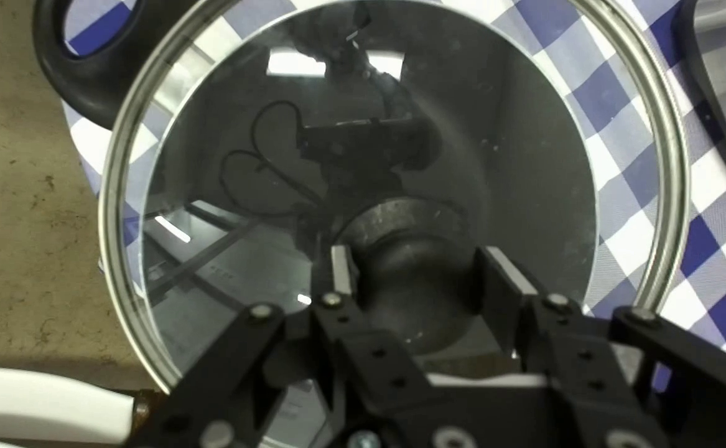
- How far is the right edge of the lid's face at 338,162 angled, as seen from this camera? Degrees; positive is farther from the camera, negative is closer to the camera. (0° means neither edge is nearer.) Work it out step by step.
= Normal (right, down, forward): x=0.09, y=0.31, z=-0.95
Result: 2
